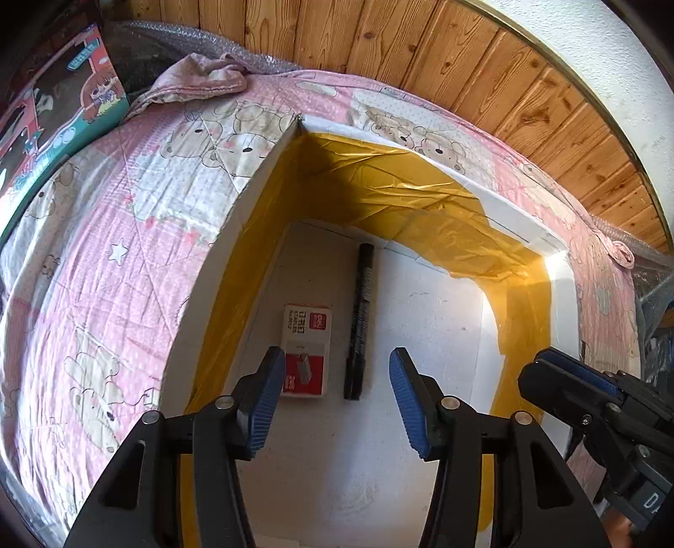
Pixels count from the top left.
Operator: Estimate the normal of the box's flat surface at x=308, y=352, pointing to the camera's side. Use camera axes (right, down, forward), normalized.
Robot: x=0.19, y=-0.37, z=-0.91
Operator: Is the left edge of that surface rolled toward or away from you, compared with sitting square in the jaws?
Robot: Toward.
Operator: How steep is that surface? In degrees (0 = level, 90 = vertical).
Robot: 3°.
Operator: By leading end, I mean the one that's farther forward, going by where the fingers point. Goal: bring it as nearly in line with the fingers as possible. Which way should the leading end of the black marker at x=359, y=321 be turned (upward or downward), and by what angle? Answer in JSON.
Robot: {"turn": "down", "degrees": 57}
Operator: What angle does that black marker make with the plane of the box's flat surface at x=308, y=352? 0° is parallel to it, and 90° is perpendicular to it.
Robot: 3°.
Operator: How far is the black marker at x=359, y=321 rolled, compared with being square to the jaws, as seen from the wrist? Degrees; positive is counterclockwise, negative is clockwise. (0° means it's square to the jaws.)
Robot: -7
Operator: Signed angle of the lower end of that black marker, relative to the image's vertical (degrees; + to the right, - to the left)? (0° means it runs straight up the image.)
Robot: -5
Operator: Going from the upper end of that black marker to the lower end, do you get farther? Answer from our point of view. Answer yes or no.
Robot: No.
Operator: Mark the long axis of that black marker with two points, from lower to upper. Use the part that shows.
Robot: x=351, y=399 and x=366, y=243
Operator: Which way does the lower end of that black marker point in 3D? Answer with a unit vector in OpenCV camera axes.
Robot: x=-0.11, y=0.93, z=-0.34
